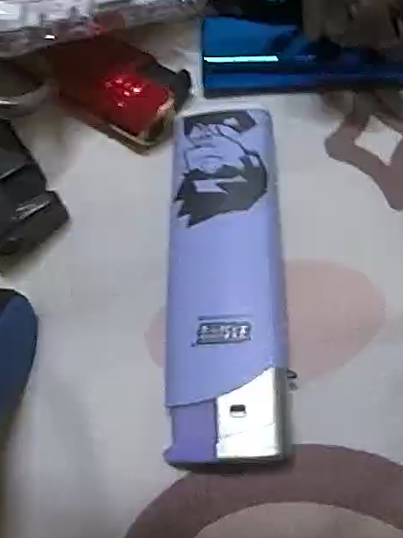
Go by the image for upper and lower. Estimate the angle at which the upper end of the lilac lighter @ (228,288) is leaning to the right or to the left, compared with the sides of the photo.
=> 1 degree left
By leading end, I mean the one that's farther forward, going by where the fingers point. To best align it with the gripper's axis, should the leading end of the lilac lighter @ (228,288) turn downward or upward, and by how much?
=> turn it 42 degrees down
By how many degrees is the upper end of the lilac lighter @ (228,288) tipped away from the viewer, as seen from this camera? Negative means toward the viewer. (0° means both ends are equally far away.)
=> 19
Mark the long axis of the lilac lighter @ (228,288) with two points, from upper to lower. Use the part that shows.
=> (227,107) and (231,468)
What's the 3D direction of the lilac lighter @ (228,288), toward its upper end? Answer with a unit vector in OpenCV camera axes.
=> (0.01, -0.94, 0.33)
